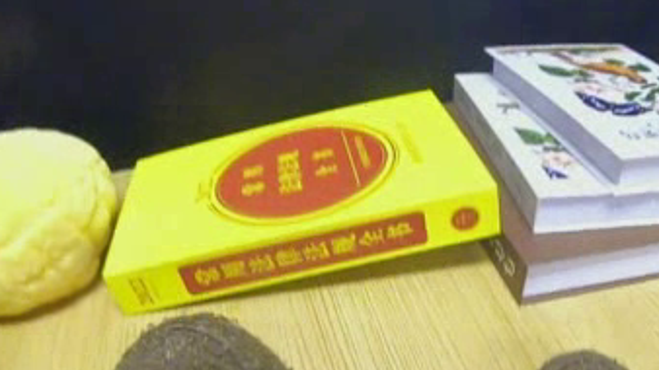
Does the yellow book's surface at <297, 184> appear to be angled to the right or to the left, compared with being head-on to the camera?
to the left
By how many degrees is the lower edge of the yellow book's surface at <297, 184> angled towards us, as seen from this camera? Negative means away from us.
57
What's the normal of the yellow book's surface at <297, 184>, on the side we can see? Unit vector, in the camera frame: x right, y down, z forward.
x=-0.21, y=-0.82, z=-0.54
